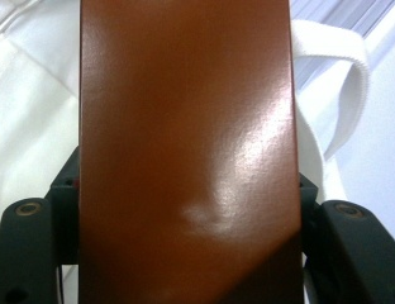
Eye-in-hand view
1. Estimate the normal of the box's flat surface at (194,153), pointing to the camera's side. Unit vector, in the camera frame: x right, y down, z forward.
(0.18, -0.07, -0.98)
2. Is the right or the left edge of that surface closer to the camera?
left
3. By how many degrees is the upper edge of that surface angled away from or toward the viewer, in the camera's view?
4° away
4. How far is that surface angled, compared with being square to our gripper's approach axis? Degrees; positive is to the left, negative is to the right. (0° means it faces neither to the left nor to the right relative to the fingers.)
1
